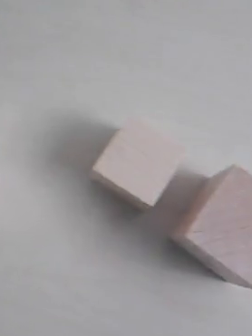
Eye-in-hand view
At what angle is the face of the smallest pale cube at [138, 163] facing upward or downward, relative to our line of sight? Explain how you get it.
Normal (right, down, forward): (0.07, -0.21, -0.98)
Result: 12° upward
